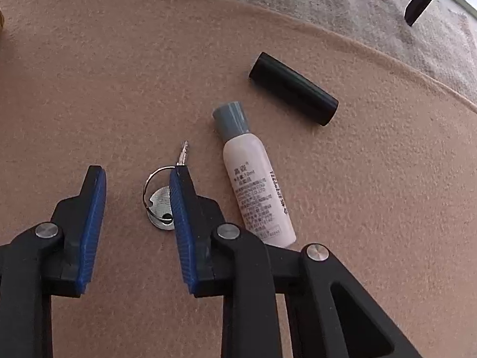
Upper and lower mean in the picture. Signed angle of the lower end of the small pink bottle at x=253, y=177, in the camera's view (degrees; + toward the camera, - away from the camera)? 11
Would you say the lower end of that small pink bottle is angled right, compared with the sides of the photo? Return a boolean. true
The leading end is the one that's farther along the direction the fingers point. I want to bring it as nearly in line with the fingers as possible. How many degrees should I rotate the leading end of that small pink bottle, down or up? turn it down by 42 degrees
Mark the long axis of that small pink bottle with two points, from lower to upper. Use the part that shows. x=278, y=250 and x=223, y=105
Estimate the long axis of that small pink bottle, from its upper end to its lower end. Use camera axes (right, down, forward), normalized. [0.35, 0.91, -0.20]
